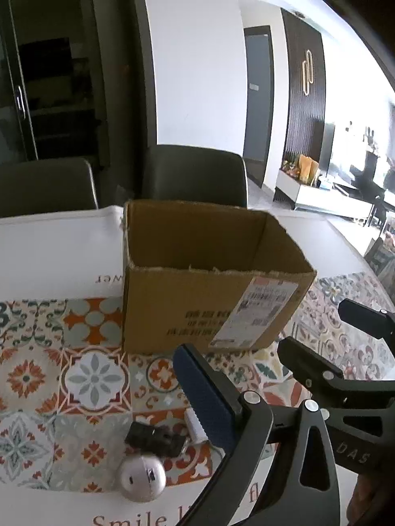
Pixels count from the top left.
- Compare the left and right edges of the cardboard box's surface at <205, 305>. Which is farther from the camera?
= The right edge
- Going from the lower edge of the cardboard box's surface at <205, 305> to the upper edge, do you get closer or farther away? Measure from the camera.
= Closer
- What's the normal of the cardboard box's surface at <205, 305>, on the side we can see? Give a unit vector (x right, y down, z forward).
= x=0.20, y=0.64, z=-0.74
